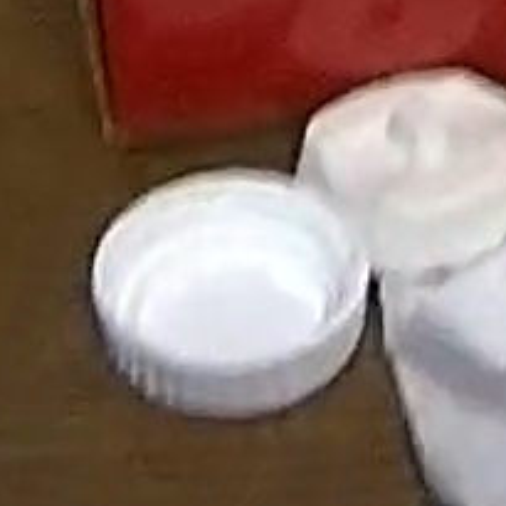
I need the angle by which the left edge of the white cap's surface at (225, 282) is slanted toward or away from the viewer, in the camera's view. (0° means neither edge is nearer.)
2 deg away

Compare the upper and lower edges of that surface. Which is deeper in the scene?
upper

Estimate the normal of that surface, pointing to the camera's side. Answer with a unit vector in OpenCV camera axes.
x=-0.01, y=-0.66, z=-0.75

